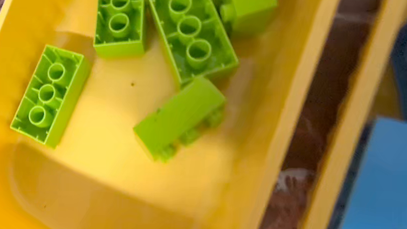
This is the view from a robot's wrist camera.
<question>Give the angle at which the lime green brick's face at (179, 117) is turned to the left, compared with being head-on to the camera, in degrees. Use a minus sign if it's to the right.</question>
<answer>-2</answer>
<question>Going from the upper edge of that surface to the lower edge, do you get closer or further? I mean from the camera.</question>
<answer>Closer</answer>
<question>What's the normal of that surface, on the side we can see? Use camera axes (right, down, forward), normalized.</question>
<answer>(0.09, -0.23, -0.97)</answer>
